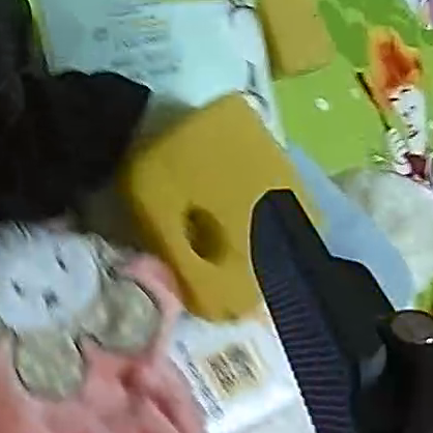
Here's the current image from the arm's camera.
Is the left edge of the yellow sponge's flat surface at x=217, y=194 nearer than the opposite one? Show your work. Normal (right, down, forward): x=0.50, y=0.08, z=-0.86
Result: yes
